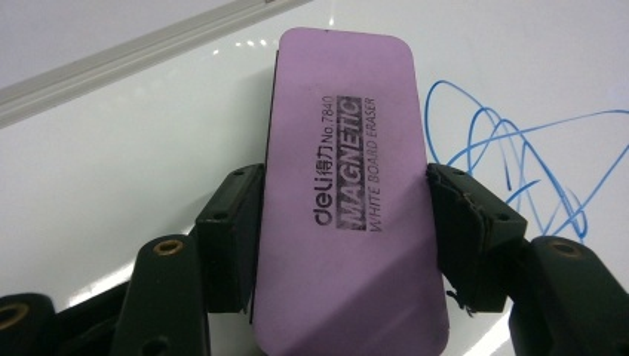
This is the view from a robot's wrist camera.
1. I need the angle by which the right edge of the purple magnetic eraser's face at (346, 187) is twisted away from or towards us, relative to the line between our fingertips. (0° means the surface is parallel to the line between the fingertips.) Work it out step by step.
Normal (right, down, forward): [0.07, -0.35, -0.93]
Line between the fingertips: [1.00, 0.01, 0.00]
Result: away by 4 degrees
